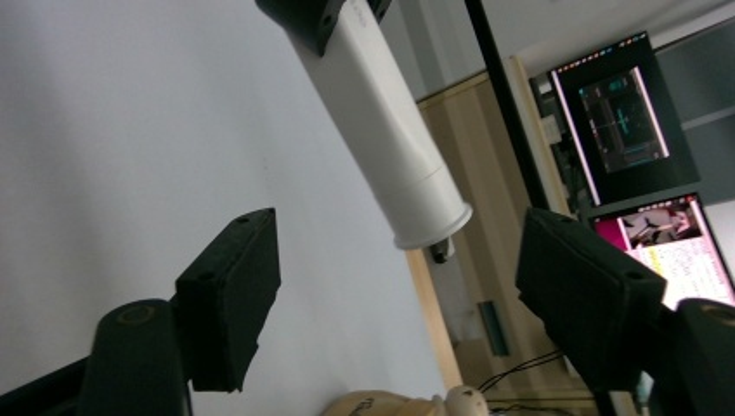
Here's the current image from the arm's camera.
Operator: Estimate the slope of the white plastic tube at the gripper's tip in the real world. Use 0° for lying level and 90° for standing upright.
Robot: 3 degrees
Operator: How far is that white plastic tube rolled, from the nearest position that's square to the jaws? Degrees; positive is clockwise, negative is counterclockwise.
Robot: -28
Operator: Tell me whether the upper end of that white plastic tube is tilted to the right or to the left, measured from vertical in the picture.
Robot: left
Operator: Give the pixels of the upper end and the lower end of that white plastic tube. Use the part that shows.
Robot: (327, 12) and (441, 240)
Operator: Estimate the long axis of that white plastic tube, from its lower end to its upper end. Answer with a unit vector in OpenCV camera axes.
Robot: (-0.46, -0.87, -0.18)
